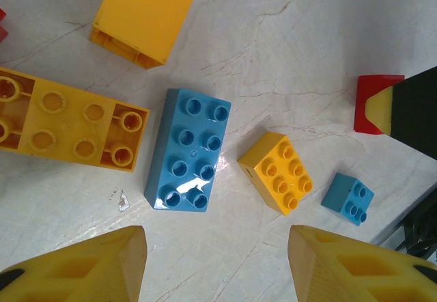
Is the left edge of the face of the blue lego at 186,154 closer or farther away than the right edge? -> Closer
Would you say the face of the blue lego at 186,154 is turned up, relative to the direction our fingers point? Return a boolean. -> True
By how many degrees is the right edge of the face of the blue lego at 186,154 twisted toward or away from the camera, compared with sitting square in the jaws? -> Away from the camera by 26 deg
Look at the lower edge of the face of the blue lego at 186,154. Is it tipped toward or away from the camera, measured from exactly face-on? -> Away from the camera
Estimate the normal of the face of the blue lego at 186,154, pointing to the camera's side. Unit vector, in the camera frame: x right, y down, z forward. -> (0.45, 0.19, -0.87)
